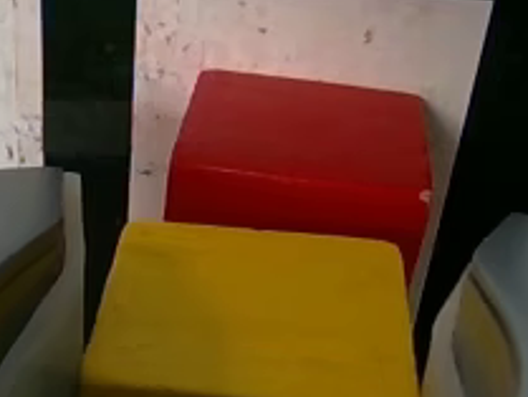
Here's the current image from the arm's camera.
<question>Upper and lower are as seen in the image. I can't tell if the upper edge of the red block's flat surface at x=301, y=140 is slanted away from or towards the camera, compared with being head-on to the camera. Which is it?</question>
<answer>away</answer>
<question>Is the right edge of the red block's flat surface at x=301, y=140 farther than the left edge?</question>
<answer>yes</answer>
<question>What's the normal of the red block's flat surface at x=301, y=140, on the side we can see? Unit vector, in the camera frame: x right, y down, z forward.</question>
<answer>(0.11, -0.87, -0.48)</answer>
